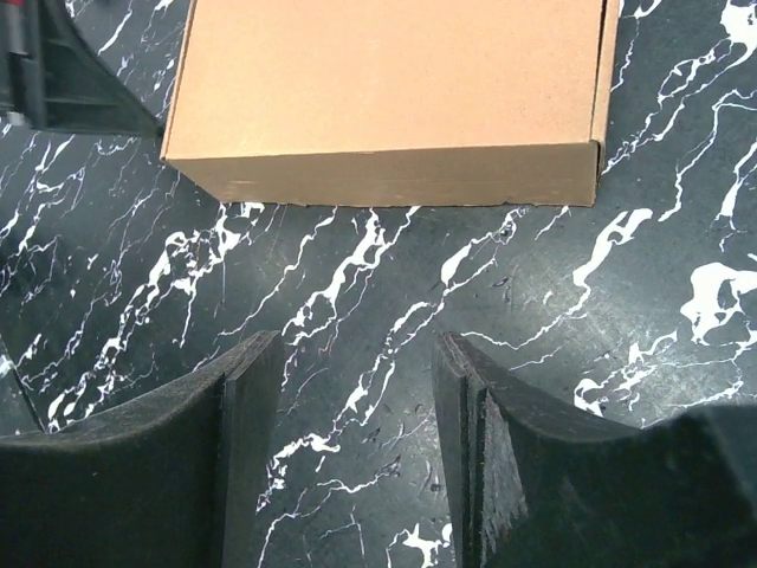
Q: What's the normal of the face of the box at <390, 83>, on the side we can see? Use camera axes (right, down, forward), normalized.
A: (-0.39, -0.16, -0.91)
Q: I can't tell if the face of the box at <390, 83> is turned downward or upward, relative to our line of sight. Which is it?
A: upward
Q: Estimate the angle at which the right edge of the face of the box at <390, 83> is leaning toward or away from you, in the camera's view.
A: toward me by 25 degrees
